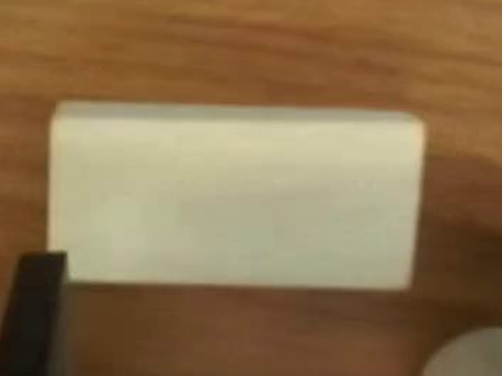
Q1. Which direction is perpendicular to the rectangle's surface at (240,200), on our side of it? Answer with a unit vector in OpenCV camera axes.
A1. [0.03, 0.27, -0.96]

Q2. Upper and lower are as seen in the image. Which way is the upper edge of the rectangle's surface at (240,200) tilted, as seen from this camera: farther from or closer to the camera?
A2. Closer

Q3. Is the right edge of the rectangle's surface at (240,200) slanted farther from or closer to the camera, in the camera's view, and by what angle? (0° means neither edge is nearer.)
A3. 1 degree farther

